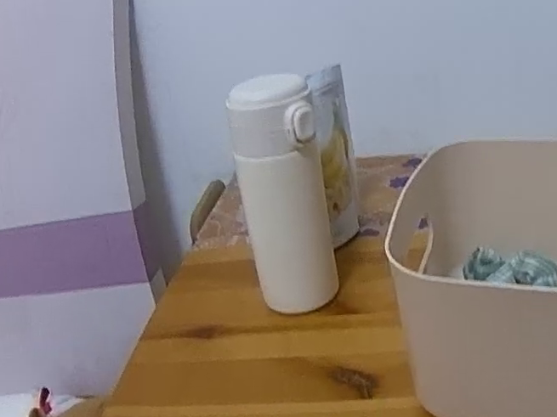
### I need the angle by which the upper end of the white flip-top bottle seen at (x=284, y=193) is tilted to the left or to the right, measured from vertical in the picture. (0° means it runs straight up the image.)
10° left

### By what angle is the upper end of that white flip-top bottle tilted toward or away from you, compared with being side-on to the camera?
27° toward

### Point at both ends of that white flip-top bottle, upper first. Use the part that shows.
(x=266, y=75) and (x=308, y=311)

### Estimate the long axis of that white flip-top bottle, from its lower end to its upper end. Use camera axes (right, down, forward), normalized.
(-0.18, -0.87, -0.46)

